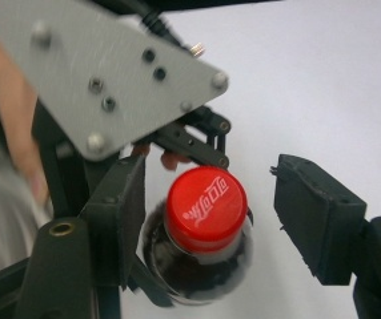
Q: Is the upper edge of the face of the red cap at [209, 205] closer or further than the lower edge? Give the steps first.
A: Normal (right, down, forward): x=0.03, y=-0.37, z=-0.93
Result: further
